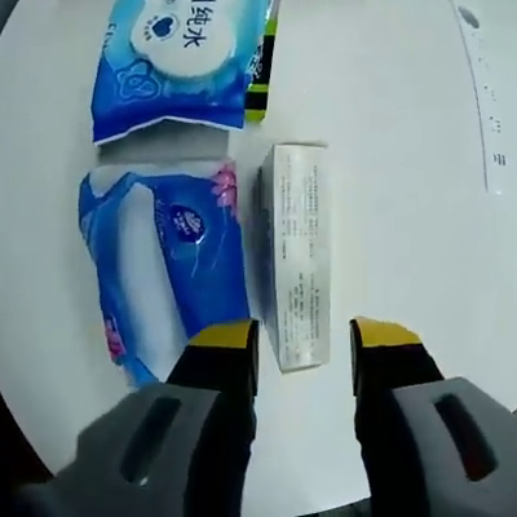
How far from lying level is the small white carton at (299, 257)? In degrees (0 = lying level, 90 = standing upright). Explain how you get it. Ends: lower (303, 370); upper (295, 143)
Axis, upper to lower (right, down, forward): (0.05, 0.98, 0.18)
Up: (0.12, 0.17, -0.98)
Result: 0 degrees
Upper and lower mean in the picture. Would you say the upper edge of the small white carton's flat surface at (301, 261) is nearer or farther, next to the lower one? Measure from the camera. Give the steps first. Normal (right, down, forward): (0.17, 0.17, -0.97)
Result: Nearer
